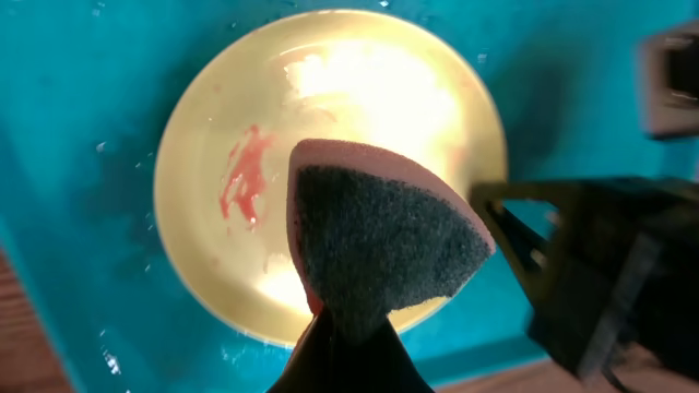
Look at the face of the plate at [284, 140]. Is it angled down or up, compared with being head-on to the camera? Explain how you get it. Normal (right, down, forward): (0.19, 0.31, -0.93)
Result: Down.
